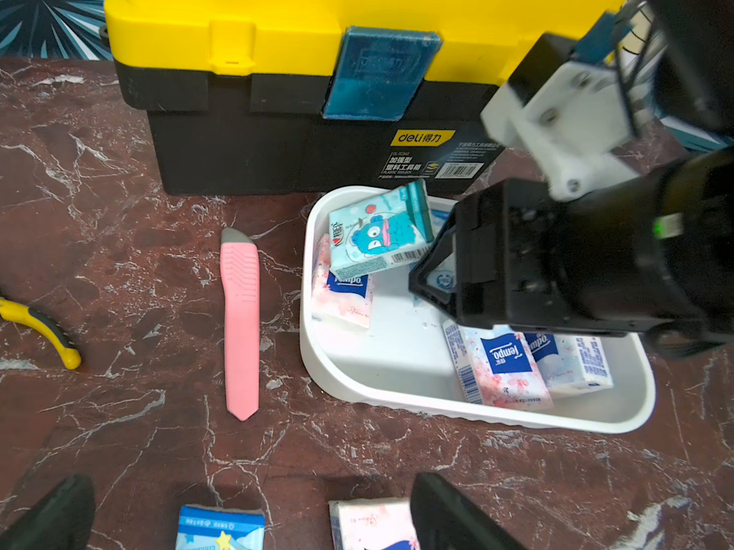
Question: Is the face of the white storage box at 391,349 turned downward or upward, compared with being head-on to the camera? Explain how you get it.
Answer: Normal (right, down, forward): (0.37, -0.50, -0.78)
Result: Upward

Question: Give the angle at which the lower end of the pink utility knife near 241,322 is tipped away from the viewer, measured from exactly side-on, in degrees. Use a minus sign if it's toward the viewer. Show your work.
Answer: Ends: lower 244,420; upper 238,227
Axis, upper to lower (right, down, forward): (0.18, 0.90, -0.41)
Result: -20

